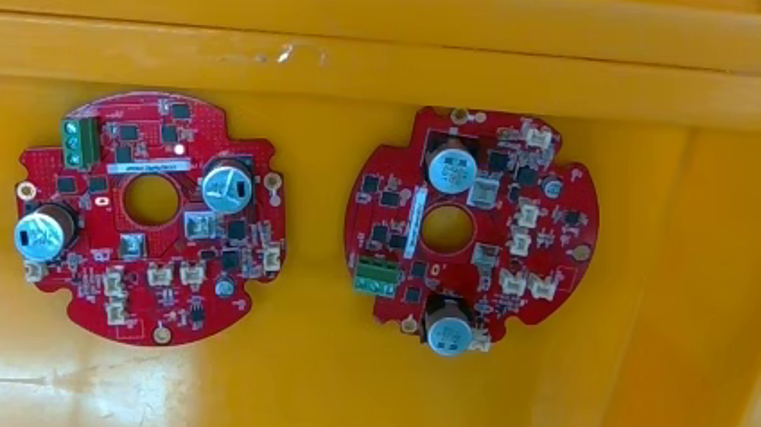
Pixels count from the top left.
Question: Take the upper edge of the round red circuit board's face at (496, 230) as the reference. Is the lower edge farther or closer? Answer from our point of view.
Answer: farther

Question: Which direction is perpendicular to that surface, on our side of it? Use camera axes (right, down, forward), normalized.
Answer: [-0.01, 0.36, -0.93]

